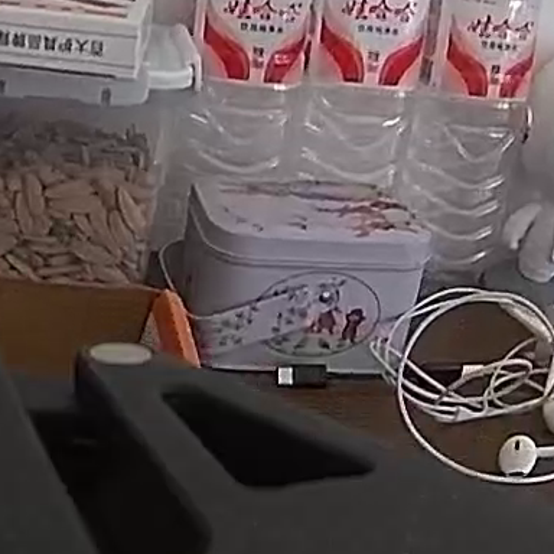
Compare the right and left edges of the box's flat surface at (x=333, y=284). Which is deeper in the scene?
The right edge.
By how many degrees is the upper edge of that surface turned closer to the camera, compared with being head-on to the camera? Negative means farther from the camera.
20
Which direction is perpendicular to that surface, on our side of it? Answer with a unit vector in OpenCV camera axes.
(0.27, 0.32, -0.91)
